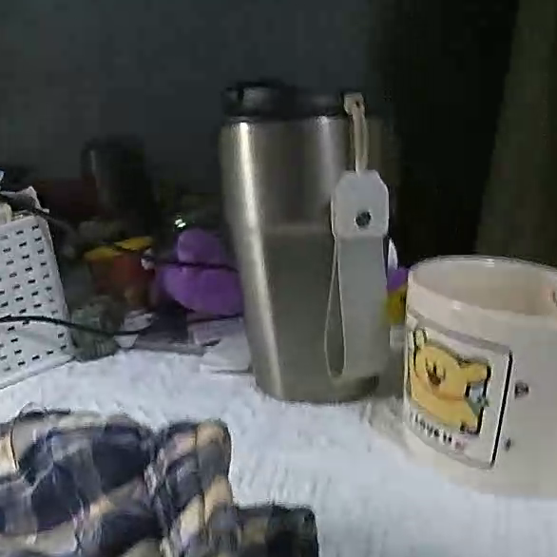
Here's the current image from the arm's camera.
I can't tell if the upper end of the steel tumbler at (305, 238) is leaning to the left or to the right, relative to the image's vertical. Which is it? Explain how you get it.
Ends: upper (275, 77); lower (332, 403)
Result: to the left

